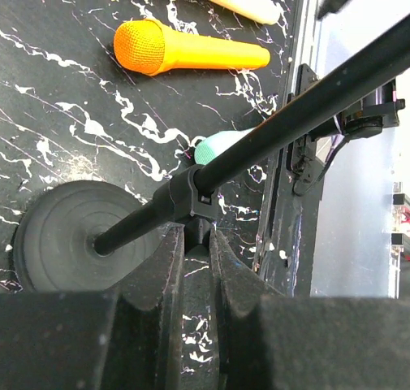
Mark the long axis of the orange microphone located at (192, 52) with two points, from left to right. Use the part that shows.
(113, 45) and (269, 59)

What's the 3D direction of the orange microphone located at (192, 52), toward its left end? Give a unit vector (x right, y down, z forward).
x=-0.62, y=0.27, z=-0.74

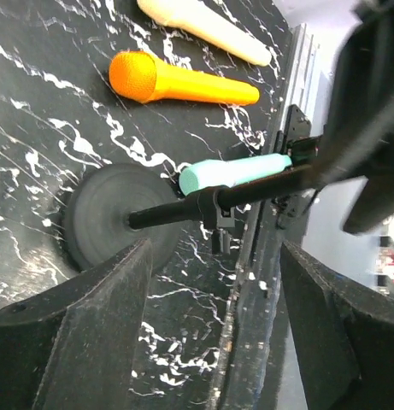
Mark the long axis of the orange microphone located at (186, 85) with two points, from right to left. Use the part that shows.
(259, 97) and (109, 72)

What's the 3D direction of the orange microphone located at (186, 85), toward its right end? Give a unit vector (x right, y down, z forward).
x=0.64, y=-0.17, z=0.75

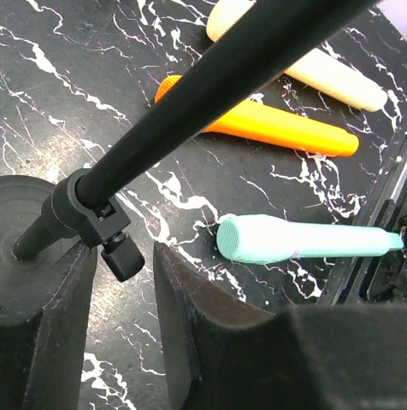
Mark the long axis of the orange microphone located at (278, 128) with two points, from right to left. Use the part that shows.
(357, 147) and (208, 112)

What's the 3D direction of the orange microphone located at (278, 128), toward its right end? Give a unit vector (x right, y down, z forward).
x=0.83, y=0.09, z=0.55

